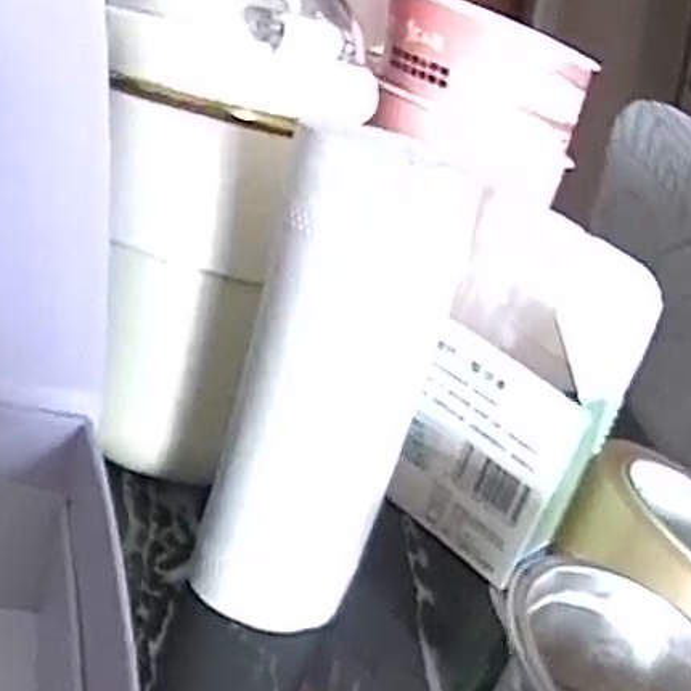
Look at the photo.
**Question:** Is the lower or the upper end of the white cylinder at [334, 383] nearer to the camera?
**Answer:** Upper.

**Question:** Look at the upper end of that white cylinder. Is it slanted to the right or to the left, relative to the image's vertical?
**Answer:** Right.

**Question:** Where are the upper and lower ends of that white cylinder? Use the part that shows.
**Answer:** [406, 138] and [241, 626]

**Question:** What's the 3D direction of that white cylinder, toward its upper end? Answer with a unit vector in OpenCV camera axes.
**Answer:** [0.34, -0.89, -0.30]

